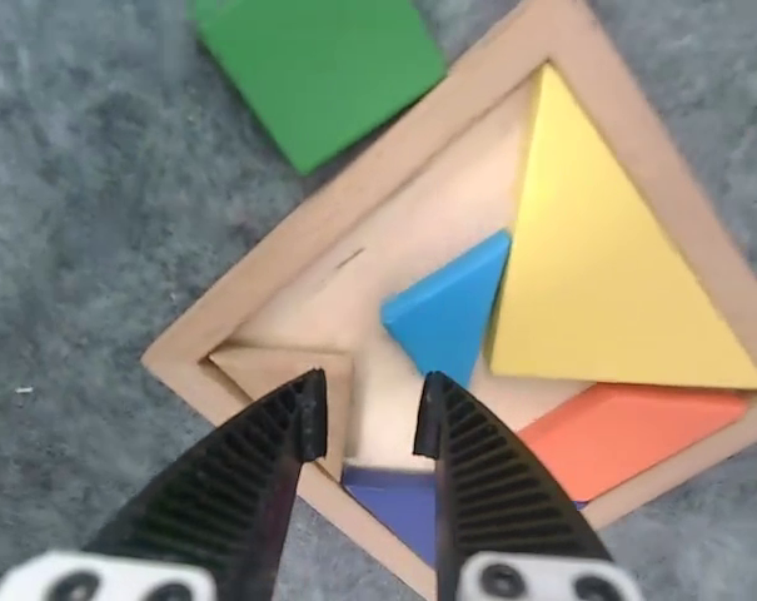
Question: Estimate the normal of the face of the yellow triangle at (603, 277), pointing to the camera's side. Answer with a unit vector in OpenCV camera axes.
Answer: [0.01, 0.40, -0.91]

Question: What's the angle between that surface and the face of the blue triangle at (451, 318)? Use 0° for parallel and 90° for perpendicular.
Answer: 4 degrees.

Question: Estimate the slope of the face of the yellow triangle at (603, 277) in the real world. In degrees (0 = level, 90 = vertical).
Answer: 1 degree.

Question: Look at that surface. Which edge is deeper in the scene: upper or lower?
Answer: The lower edge.

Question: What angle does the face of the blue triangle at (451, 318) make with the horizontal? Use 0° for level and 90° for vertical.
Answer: 3 degrees.

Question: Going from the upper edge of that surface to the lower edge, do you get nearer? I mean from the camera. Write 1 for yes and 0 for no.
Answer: 0

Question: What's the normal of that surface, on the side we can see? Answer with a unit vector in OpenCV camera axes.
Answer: [0.04, 0.46, -0.88]

